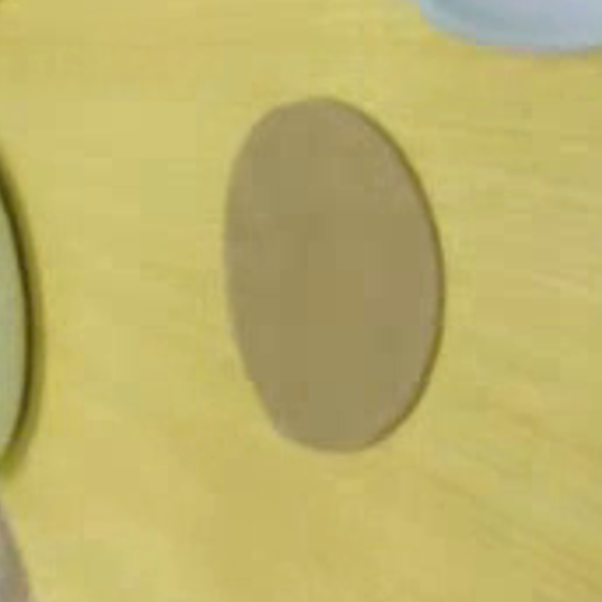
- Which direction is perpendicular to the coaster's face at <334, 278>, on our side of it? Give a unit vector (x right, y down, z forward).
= (-0.85, 0.03, -0.52)
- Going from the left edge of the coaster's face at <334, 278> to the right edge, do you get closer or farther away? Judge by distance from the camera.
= Closer
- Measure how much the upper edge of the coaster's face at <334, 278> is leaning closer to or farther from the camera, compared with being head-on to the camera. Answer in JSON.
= {"direction": "closer", "degrees": 3}
